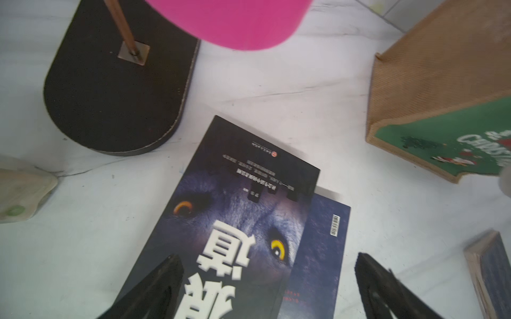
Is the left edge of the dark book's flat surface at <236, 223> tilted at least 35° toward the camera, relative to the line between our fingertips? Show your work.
Normal (right, down, forward): (0.21, -0.21, -0.95)
Line between the fingertips: (1.00, 0.00, -0.05)
Result: no
